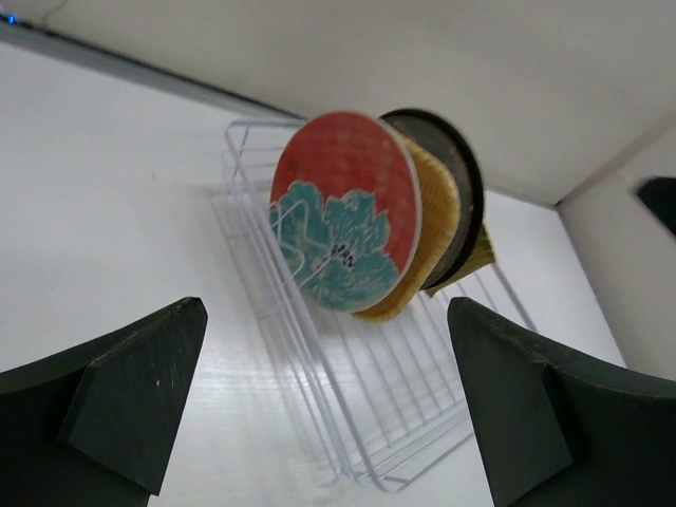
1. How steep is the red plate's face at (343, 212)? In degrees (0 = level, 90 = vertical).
78 degrees.
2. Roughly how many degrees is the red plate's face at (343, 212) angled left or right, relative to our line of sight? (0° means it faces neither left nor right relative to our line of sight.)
Left by 40 degrees.
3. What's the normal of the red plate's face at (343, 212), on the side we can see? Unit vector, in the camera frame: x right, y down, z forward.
x=-0.65, y=0.09, z=-0.75
